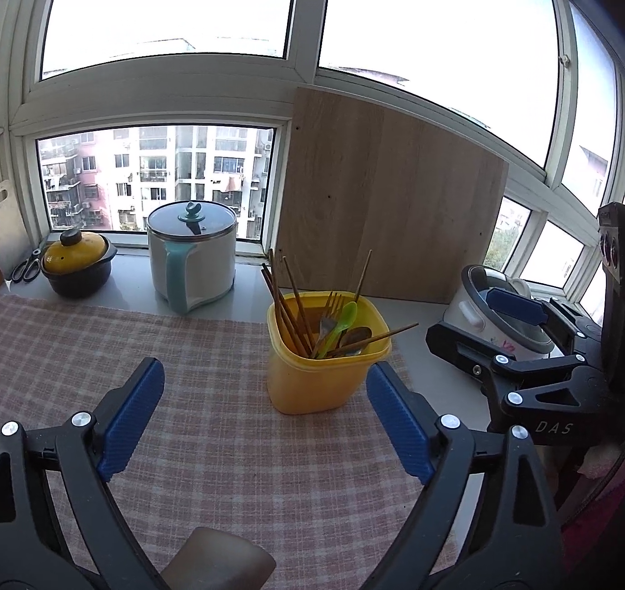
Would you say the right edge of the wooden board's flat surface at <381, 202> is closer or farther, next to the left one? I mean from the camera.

Farther

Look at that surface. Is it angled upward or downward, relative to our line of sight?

Down

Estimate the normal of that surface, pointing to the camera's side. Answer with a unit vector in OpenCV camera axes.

[0.15, 0.50, -0.85]

